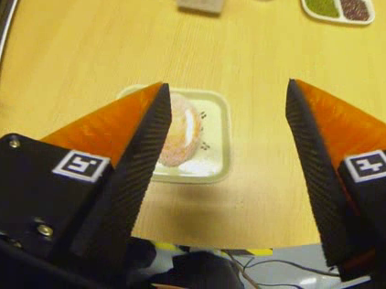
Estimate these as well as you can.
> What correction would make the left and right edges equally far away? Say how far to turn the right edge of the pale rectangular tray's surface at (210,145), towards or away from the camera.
turn it towards the camera by 4°
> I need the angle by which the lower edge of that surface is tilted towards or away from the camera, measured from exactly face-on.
towards by 8°
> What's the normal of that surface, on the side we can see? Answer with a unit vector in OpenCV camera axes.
(0.01, -0.14, -0.99)
